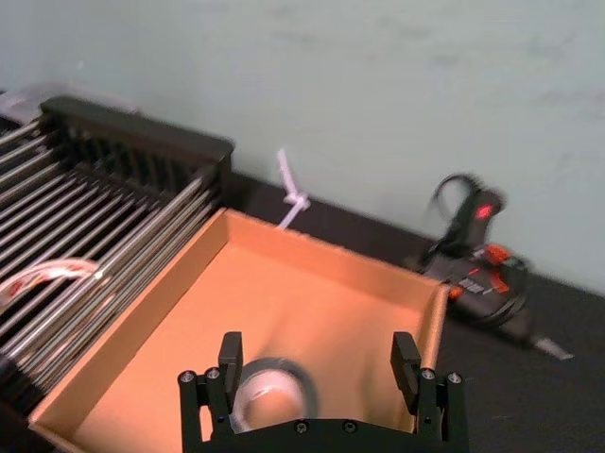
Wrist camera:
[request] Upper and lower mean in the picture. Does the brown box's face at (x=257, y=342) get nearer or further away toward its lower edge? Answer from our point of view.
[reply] Nearer.
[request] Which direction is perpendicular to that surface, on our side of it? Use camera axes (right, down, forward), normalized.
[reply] [0.04, -0.73, -0.68]
